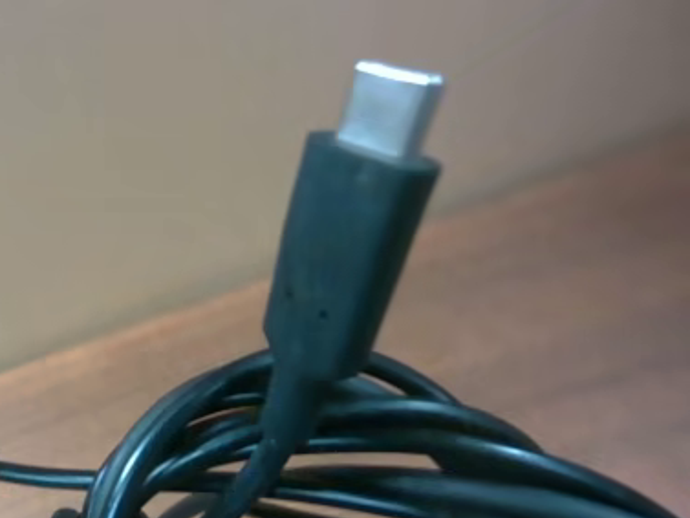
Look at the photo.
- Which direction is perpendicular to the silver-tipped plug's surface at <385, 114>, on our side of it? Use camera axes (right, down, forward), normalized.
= (-0.38, 0.17, -0.91)
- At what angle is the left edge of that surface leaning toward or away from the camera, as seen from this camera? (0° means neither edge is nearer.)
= away by 20°
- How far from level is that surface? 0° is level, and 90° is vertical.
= 64°
